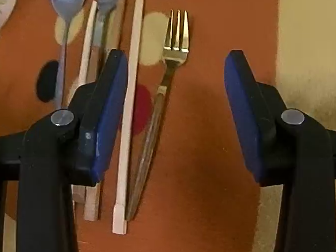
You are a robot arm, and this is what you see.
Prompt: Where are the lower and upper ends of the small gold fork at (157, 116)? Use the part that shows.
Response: (128, 220) and (185, 10)

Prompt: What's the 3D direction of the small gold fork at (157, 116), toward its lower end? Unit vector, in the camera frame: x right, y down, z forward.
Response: (-0.24, 0.97, -0.08)

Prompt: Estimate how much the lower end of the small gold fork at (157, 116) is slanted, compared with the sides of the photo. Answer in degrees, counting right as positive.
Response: -15

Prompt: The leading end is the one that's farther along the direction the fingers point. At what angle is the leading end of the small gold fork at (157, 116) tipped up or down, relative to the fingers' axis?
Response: up by 44 degrees

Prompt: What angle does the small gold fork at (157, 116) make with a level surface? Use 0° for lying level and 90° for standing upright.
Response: 1 degree

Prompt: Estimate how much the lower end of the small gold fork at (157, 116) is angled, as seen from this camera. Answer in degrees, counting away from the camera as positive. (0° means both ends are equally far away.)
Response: -6

